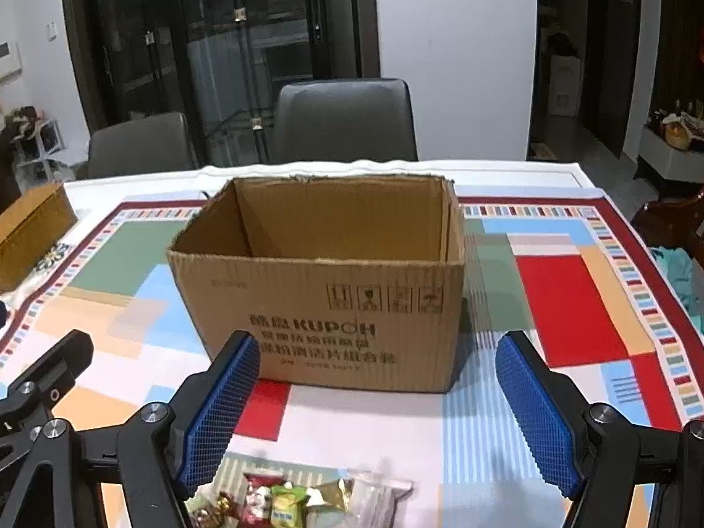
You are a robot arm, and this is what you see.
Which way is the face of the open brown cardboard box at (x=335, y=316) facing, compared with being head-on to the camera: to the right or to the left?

to the left

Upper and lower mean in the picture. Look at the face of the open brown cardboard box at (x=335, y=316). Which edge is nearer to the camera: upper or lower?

the upper edge

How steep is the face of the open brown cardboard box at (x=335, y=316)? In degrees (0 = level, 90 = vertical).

87°

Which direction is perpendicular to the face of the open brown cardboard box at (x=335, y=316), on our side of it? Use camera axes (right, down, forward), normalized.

[-0.16, 0.61, -0.78]

